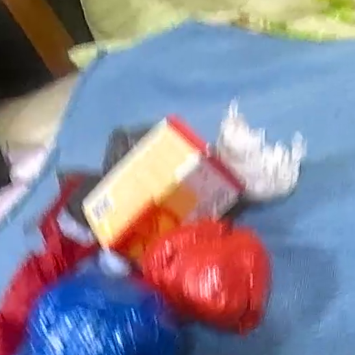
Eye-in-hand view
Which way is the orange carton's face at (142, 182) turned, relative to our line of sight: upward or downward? Up
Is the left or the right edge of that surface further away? Left
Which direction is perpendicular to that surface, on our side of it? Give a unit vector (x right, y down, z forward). (-0.54, -0.45, -0.71)
